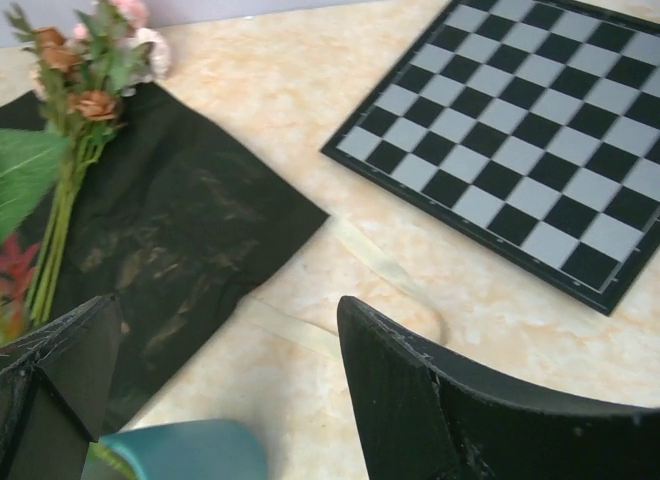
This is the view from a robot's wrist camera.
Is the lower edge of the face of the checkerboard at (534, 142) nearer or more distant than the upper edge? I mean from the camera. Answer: Nearer.
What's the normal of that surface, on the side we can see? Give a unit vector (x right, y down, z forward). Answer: x=-0.08, y=-0.38, z=-0.92
